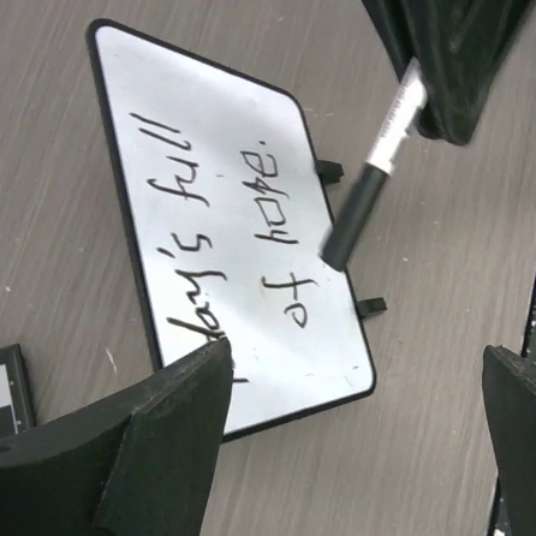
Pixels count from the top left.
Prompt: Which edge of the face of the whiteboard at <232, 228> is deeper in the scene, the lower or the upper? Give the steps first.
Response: Normal (right, down, forward): [0.66, -0.34, -0.67]
Result: upper

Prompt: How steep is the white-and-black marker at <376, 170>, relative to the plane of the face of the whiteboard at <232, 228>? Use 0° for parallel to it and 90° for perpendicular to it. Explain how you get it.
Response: Ends: upper <426, 65>; lower <329, 267>
Axis, lower to upper (right, down, forward): [0.43, -0.90, -0.03]
Other normal: [0.66, -0.34, -0.67]
Result: 38 degrees

